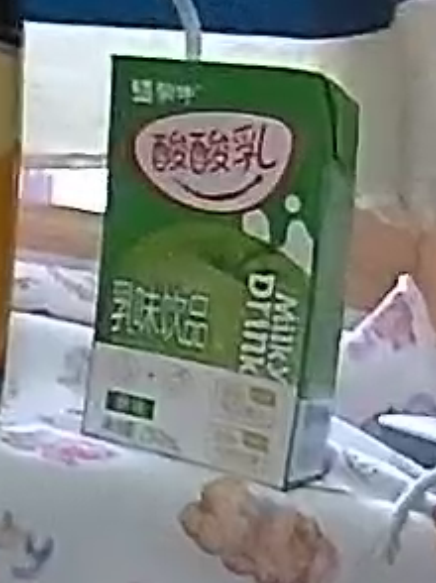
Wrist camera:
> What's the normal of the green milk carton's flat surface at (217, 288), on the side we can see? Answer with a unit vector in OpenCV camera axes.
x=-0.34, y=-0.07, z=-0.94
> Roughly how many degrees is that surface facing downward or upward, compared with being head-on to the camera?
up by 5°
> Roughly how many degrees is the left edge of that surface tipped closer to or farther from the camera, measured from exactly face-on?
farther by 20°
